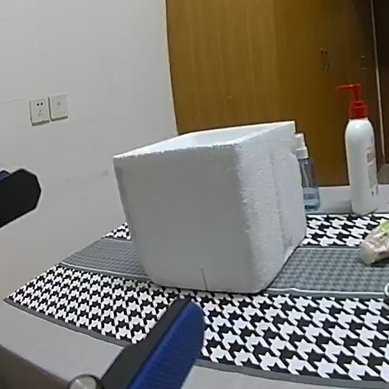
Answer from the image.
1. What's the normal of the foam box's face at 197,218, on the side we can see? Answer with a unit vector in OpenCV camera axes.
(-0.51, 0.28, -0.81)
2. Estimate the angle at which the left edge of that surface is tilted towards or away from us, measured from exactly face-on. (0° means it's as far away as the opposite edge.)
32 degrees away
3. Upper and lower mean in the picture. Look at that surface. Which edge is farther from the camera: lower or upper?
lower
